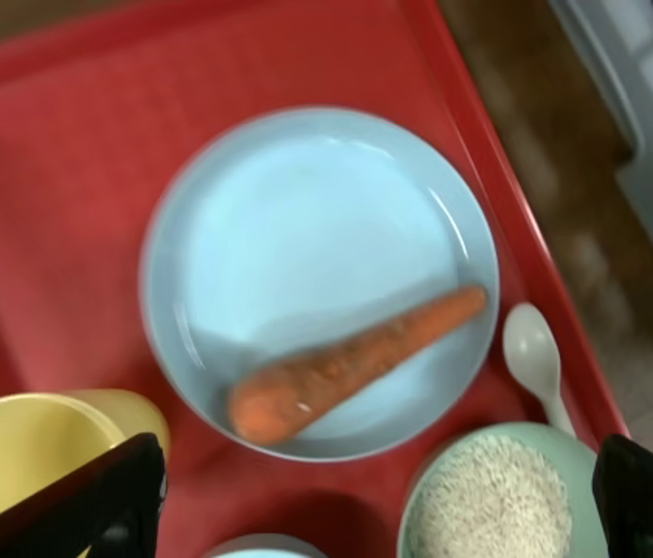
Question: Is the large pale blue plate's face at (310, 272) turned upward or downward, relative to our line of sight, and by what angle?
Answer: Upward by 5°.

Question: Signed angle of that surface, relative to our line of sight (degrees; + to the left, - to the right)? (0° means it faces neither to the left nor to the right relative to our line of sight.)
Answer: -1

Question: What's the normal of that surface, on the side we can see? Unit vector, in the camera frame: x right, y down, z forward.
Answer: x=0.05, y=-0.07, z=-1.00

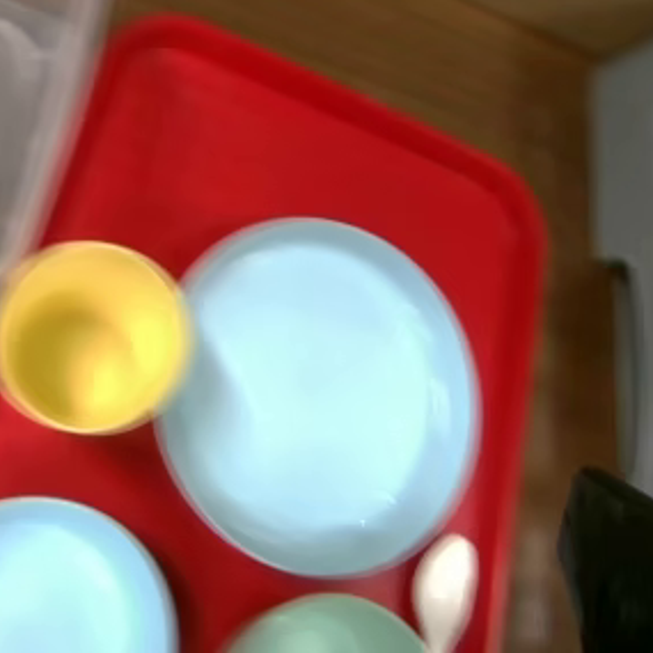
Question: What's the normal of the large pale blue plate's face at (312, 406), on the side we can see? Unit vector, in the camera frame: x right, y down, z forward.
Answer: x=0.44, y=-0.17, z=-0.88

